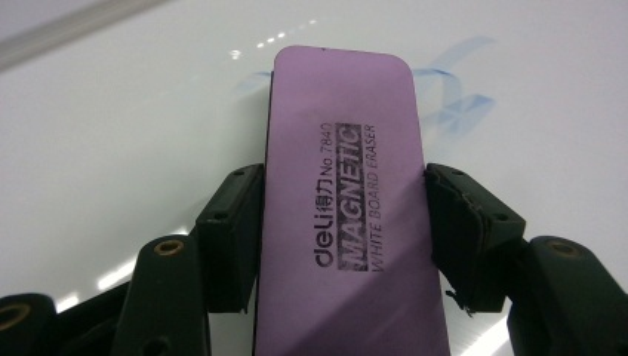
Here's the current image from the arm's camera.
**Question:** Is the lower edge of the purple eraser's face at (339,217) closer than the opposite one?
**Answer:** Yes.

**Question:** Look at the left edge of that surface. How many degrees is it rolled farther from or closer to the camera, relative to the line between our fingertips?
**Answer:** 6 degrees closer to the camera.

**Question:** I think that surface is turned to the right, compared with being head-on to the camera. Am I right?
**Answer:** Yes.

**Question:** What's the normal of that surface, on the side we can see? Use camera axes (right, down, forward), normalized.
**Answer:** [0.11, -0.37, -0.92]

